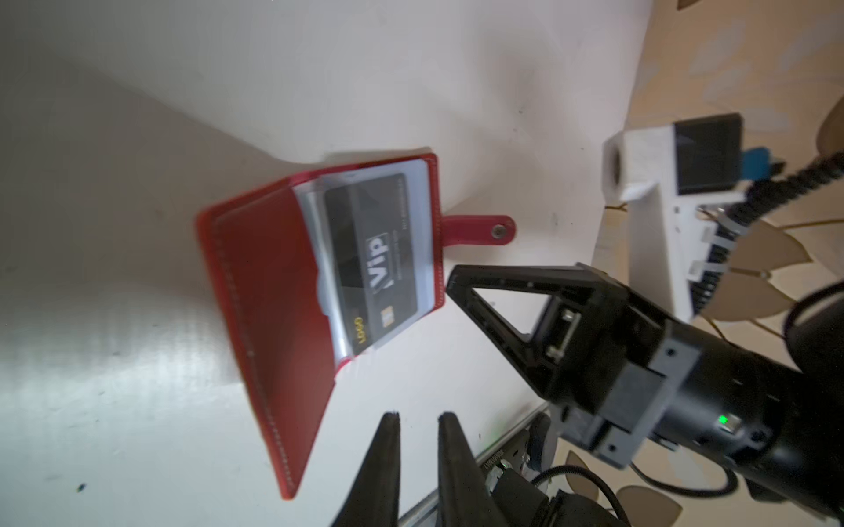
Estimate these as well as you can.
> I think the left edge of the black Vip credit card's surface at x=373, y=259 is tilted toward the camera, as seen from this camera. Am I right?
yes
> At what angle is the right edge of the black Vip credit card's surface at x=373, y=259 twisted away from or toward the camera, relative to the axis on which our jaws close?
away by 45°
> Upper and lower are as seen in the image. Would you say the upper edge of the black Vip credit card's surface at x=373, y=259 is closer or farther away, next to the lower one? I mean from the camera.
closer
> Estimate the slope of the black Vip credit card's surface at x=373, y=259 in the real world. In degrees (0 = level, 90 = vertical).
1°
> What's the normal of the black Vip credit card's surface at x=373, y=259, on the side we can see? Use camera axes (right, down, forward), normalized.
x=0.71, y=0.24, z=-0.66
